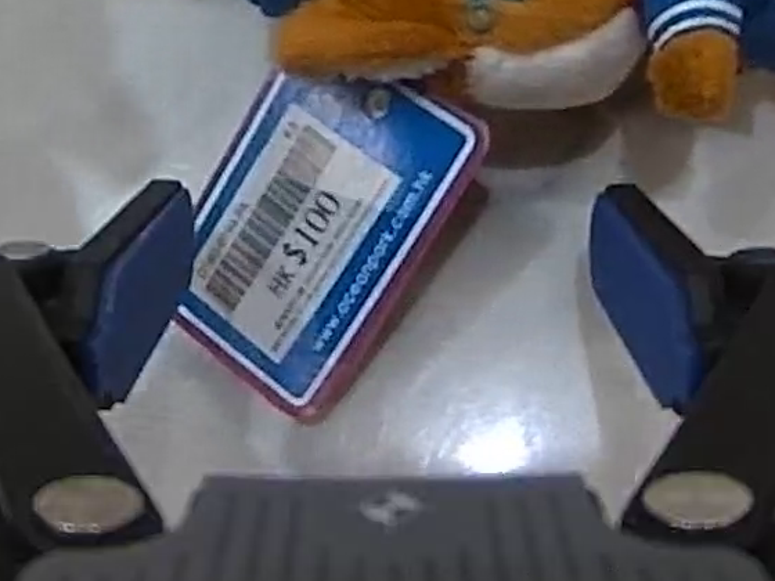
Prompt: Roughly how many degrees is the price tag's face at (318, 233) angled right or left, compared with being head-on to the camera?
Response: 23 degrees left

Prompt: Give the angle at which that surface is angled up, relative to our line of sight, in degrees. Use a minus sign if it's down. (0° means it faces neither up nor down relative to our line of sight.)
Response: -5

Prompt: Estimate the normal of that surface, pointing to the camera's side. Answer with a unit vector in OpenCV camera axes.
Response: (-0.33, 0.14, -0.93)

